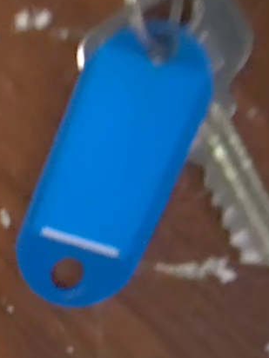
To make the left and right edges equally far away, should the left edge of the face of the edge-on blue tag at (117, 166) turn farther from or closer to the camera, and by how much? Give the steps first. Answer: Normal (right, down, forward): (0.32, 0.14, -0.93)
Result: Turn it 18° farther from the camera
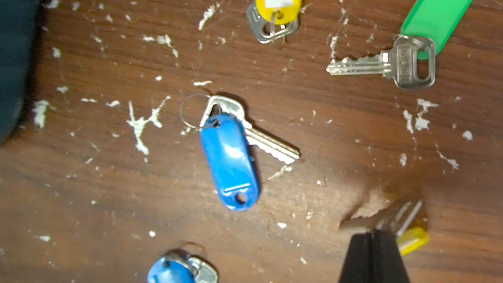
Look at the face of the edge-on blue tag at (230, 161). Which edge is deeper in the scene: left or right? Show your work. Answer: Normal (right, down, forward): (-0.34, 0.24, -0.91)
Result: Left
